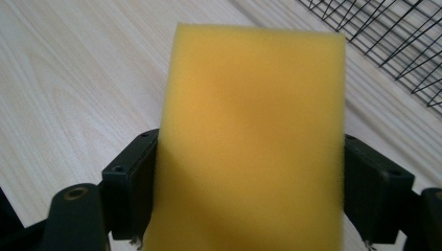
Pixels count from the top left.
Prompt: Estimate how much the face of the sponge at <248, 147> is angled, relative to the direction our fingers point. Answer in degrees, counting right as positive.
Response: -4

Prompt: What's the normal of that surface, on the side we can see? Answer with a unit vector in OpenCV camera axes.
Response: (-0.05, -0.12, -0.99)

